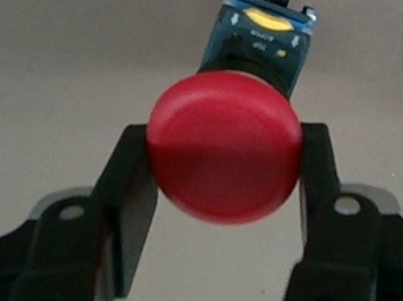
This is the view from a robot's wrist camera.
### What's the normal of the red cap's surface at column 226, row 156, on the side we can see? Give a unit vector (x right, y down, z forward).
(-0.09, 0.57, -0.81)

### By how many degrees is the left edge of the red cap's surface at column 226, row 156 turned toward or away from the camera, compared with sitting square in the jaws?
0°

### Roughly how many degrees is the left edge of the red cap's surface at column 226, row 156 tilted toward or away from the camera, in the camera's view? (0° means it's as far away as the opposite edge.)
away by 4°

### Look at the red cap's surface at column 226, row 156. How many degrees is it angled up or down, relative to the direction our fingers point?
down by 10°

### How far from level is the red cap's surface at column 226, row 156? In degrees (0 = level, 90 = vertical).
2°

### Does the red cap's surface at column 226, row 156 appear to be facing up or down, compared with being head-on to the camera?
down

